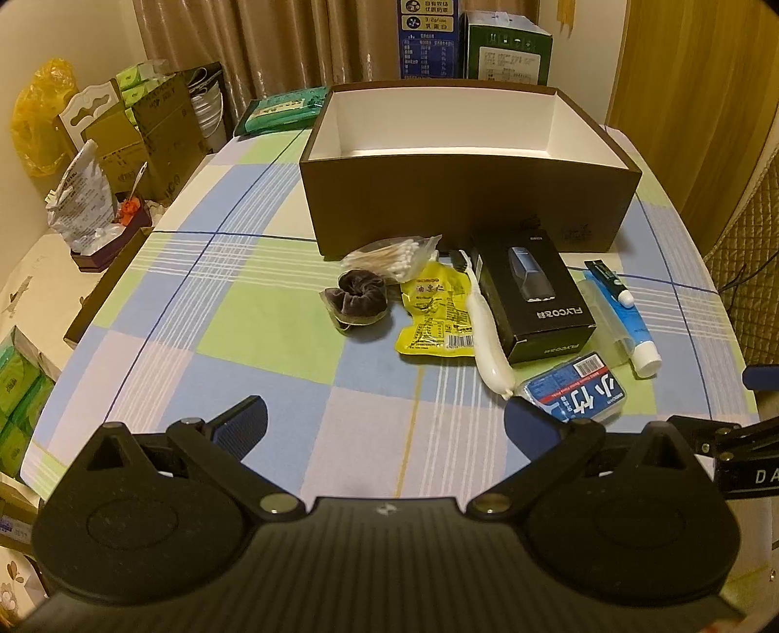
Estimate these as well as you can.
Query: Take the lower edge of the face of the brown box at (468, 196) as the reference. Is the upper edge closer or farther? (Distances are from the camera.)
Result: closer
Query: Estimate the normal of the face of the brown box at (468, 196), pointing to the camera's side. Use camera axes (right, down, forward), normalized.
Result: (0.00, 0.81, -0.59)
